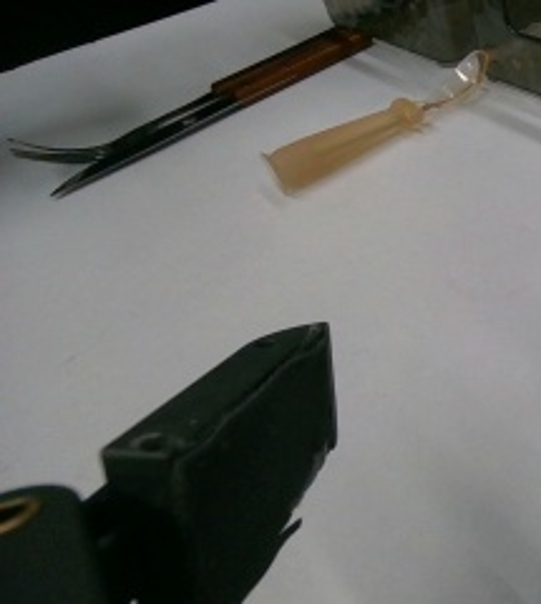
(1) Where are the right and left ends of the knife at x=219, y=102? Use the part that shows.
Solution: x=365, y=28 and x=48, y=188
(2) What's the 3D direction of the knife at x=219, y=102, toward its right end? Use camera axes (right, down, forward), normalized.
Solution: (0.79, -0.61, 0.06)
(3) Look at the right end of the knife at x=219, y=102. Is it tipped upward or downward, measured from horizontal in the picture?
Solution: up
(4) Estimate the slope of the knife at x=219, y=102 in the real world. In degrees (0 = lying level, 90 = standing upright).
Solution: 1 deg
